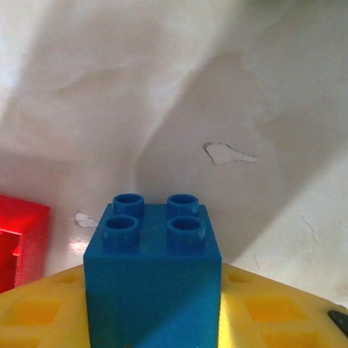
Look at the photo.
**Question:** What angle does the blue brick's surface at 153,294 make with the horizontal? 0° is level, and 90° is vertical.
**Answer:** 3 degrees

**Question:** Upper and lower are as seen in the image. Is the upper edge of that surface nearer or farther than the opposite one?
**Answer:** nearer

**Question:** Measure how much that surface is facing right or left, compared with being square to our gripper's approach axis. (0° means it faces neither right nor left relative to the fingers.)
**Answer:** 4 degrees left

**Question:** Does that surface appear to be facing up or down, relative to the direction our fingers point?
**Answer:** up

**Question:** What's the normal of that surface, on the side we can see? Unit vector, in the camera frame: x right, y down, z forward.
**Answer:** [0.02, 0.26, -0.96]

